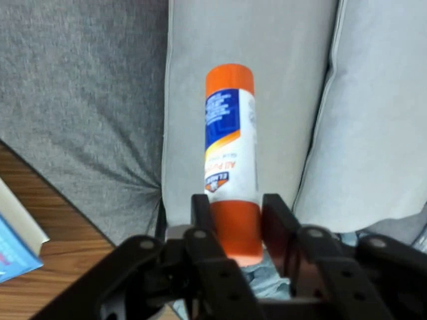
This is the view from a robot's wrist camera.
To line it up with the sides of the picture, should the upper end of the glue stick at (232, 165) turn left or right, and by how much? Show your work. Ends: upper (225, 64); lower (239, 265)
Result: turn it right by 4 deg
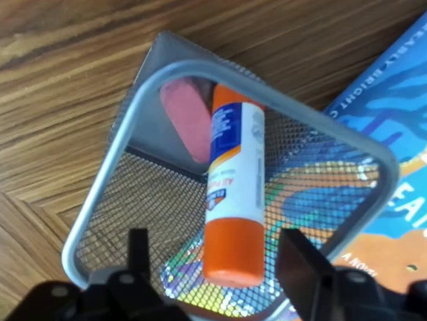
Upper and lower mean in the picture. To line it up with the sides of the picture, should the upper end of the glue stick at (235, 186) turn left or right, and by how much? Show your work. Ends: upper (239, 83); lower (232, 286)
Result: turn it left by 2 deg
